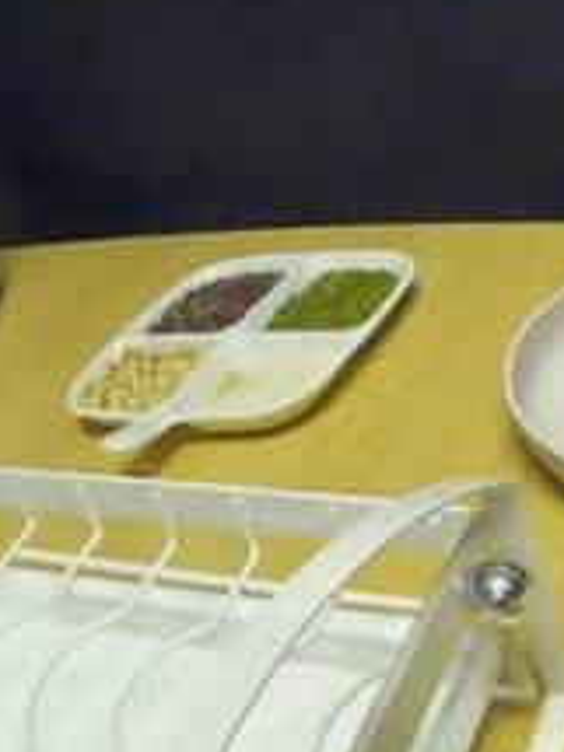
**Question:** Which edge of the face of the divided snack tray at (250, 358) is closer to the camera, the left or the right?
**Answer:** the right edge

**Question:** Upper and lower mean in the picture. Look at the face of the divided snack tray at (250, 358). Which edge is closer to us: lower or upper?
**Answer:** the lower edge

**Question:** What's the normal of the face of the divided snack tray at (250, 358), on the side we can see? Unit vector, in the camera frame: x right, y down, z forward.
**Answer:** (-0.28, -0.84, -0.46)

